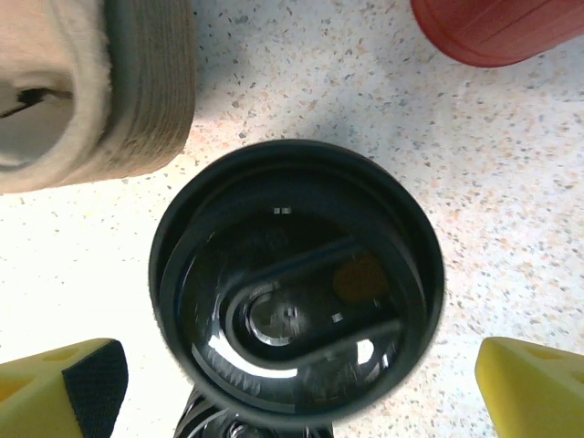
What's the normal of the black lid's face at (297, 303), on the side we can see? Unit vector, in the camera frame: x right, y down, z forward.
x=-0.13, y=0.23, z=-0.96
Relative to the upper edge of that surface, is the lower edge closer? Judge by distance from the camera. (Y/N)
N
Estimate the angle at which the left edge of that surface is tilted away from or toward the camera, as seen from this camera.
away by 8°
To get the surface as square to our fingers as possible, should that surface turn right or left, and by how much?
turn it right by 7°
